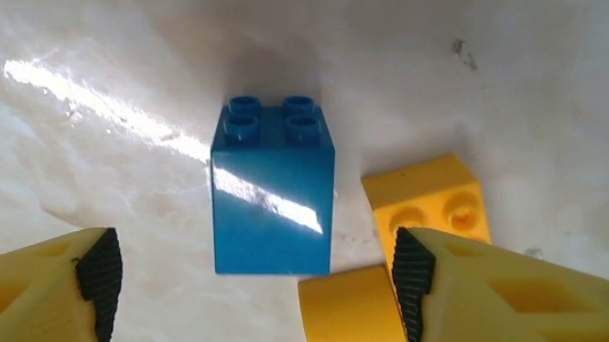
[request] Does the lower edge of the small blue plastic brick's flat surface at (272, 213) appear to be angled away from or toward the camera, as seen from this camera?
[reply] away
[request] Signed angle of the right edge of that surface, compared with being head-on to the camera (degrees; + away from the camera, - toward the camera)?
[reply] 2
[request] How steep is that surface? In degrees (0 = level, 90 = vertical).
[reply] 4°
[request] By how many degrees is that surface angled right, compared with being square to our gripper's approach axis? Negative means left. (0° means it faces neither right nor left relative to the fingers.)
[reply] 0
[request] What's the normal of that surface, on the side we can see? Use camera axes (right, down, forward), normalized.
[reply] (0.10, 0.42, -0.90)
